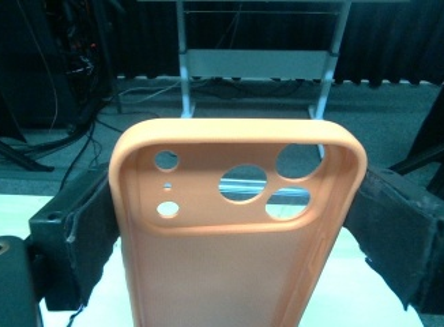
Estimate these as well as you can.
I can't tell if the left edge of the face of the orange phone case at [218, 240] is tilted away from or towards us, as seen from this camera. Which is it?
towards

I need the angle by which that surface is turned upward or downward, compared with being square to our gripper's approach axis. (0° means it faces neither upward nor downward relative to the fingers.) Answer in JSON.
{"direction": "down", "degrees": 10}

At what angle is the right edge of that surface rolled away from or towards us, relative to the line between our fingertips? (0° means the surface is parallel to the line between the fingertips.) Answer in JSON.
{"direction": "away", "degrees": 4}

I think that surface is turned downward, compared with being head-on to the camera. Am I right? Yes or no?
yes

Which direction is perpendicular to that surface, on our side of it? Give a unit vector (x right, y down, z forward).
[0.12, 0.47, -0.87]

